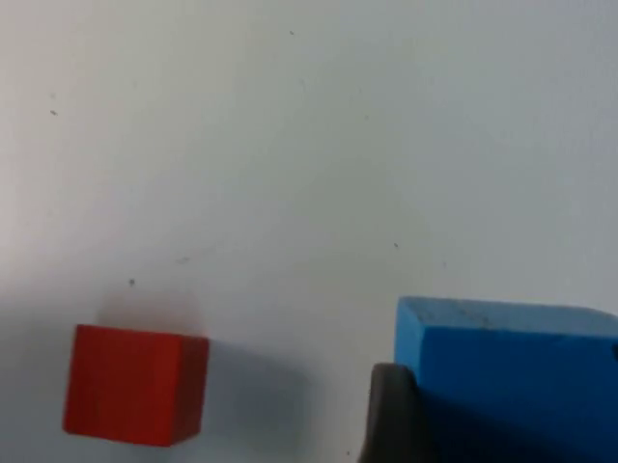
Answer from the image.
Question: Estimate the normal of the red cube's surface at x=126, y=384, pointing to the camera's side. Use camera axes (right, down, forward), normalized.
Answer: [-0.11, -0.21, -0.97]

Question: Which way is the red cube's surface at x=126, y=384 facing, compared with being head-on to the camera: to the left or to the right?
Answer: left

